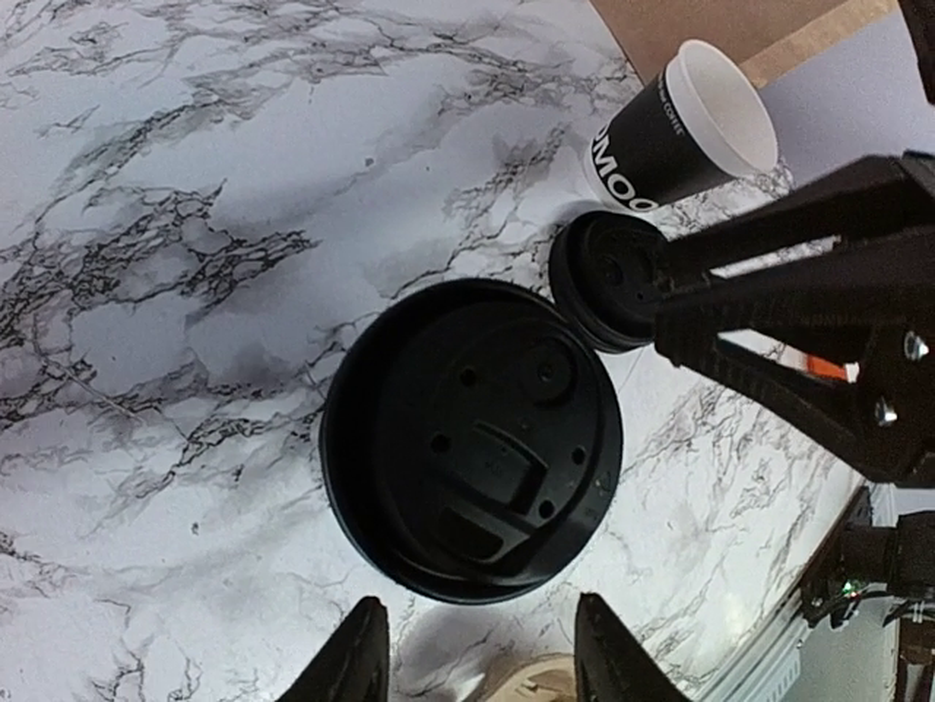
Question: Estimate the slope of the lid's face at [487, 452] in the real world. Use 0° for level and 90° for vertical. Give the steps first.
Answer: Normal (right, down, forward): (0.43, -0.19, -0.88)
Up: (0.42, -0.17, -0.89)
Result: 1°.

